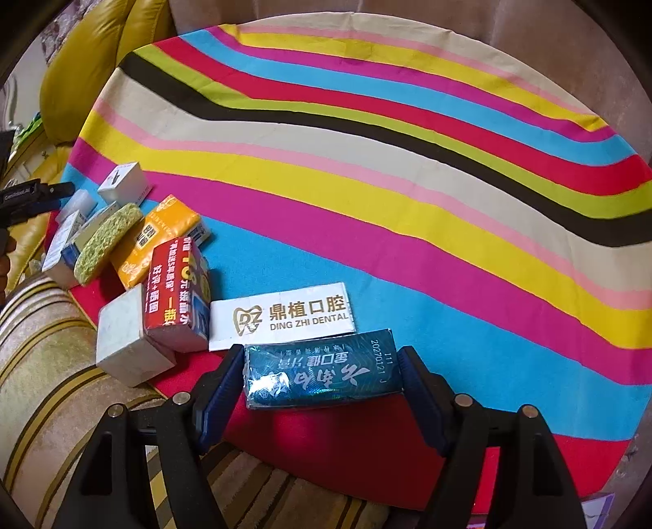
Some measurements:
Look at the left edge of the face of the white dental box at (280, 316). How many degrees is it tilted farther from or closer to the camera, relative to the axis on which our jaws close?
1 deg farther from the camera
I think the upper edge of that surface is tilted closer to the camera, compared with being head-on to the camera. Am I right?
Nope
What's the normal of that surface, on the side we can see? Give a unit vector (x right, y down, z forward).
[0.01, -0.53, -0.85]
